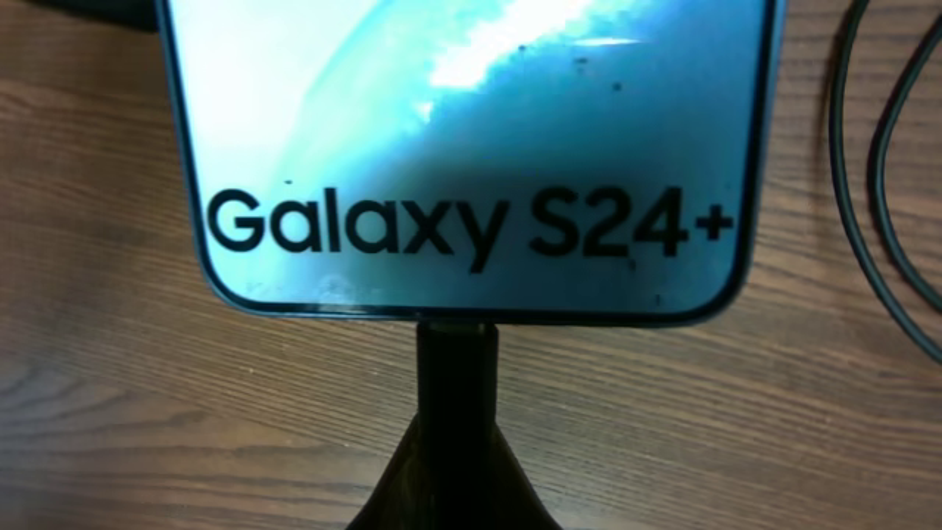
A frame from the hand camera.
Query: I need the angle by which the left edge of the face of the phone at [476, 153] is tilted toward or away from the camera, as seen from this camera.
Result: 5 degrees away from the camera.
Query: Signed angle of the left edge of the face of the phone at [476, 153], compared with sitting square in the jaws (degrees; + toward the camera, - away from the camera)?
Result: -6
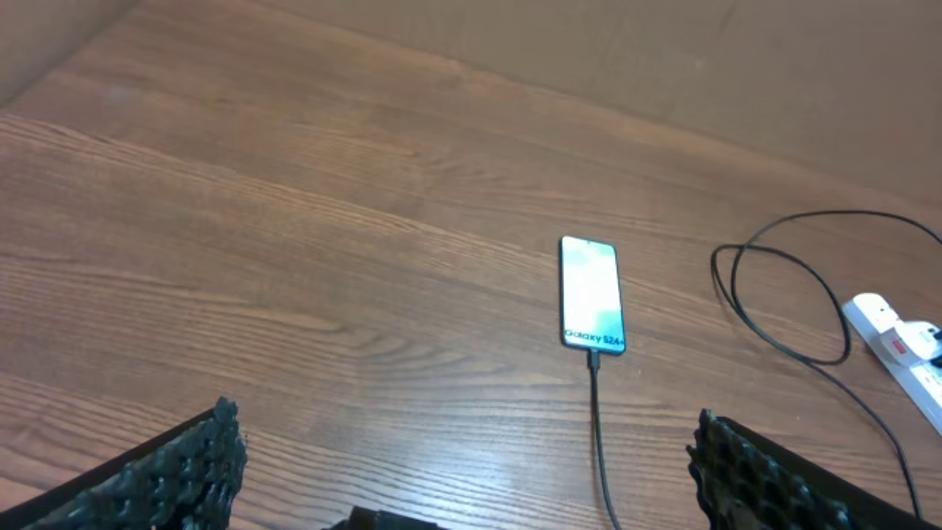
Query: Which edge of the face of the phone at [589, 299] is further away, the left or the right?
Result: The right edge.
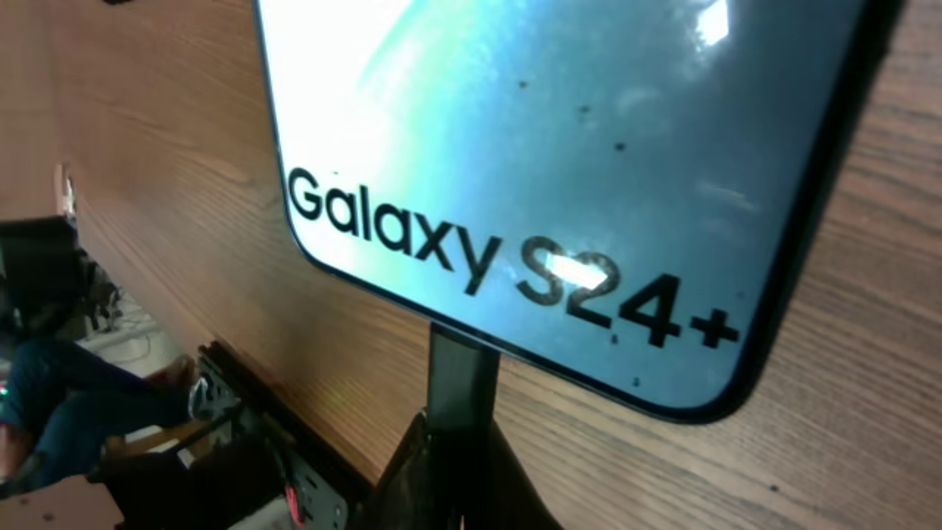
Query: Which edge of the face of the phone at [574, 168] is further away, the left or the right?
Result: The left edge.
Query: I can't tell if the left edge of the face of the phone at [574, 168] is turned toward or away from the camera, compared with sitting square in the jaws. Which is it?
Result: Away from the camera.
